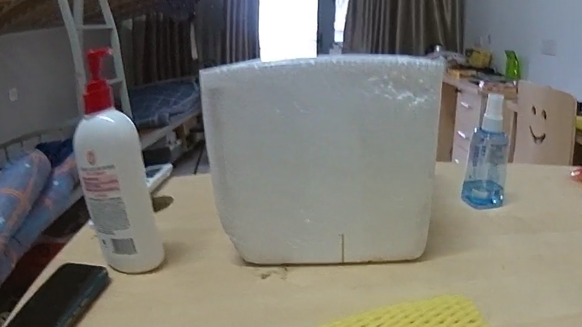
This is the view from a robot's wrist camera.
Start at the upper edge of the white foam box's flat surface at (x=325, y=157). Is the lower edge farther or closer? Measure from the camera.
Farther
